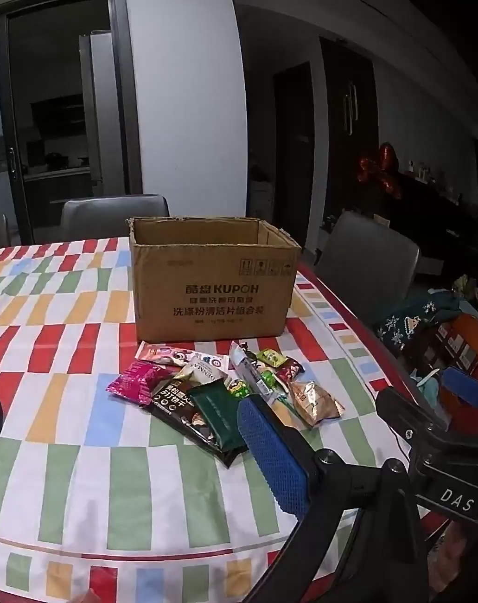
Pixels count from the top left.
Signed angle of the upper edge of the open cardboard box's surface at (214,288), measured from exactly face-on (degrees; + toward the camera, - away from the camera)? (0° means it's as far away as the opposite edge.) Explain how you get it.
Normal (right, down, forward): [0.29, 0.52, -0.80]
Result: 30
